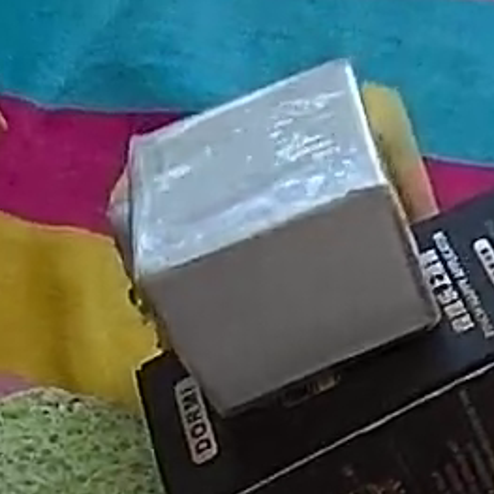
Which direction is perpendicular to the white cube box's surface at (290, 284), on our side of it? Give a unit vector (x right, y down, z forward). (0.11, 0.60, -0.79)
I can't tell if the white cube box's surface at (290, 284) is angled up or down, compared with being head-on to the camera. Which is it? Down.
